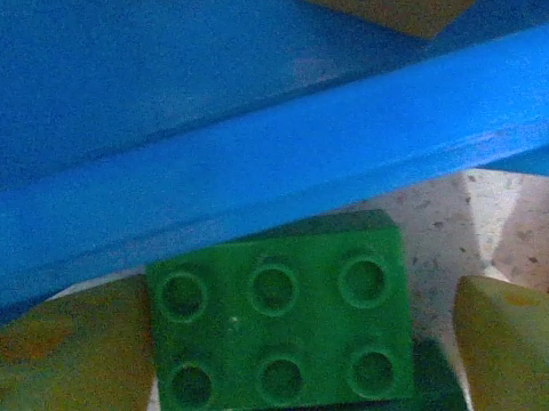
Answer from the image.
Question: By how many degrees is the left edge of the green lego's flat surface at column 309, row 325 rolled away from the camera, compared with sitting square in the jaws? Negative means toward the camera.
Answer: -1

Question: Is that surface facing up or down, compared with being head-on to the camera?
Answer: down

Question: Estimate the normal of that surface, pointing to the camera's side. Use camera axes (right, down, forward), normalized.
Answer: (-0.06, 0.16, -0.98)

